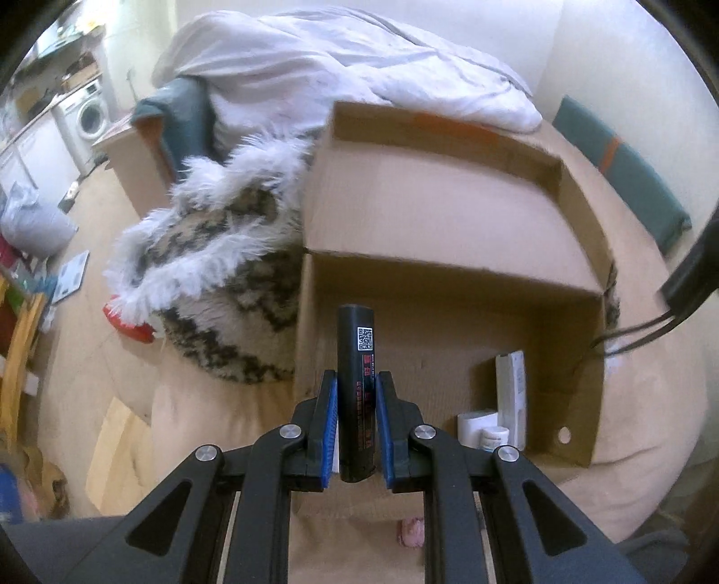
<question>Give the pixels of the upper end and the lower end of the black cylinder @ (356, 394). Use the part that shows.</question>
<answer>(354, 304) and (357, 483)</answer>
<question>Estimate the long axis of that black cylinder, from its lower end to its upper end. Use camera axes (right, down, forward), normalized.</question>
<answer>(-0.02, -0.98, 0.22)</answer>
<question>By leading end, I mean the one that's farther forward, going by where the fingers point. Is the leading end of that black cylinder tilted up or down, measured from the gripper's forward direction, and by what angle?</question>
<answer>up by 65°</answer>
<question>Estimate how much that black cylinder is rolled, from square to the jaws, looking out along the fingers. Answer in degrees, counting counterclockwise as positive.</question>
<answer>1</answer>
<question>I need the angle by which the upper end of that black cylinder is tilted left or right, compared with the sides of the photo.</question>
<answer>left by 1°</answer>
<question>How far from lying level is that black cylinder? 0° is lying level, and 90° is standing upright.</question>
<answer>21°</answer>
